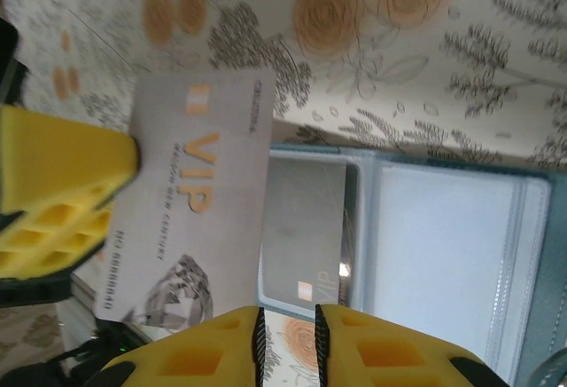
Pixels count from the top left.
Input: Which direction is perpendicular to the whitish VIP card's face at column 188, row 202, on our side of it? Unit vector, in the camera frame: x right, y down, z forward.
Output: (-0.31, -0.16, -0.94)
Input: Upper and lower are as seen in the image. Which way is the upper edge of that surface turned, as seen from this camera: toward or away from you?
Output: Away.
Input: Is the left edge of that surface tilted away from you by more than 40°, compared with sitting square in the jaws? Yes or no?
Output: No.
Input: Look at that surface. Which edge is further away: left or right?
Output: Left.
